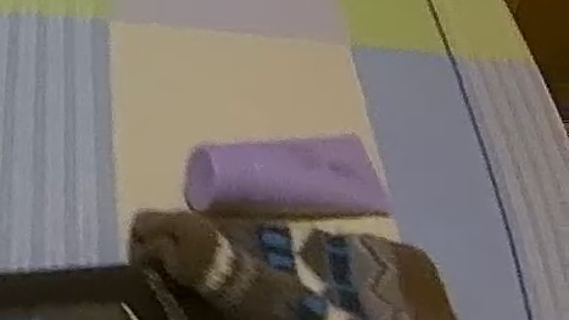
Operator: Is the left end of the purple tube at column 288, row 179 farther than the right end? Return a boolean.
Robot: False
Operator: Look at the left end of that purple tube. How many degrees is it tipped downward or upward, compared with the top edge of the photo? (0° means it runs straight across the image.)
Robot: 2 deg down
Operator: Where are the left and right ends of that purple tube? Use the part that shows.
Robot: column 184, row 181 and column 391, row 175
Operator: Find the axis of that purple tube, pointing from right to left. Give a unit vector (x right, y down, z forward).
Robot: x=-0.75, y=0.00, z=-0.66
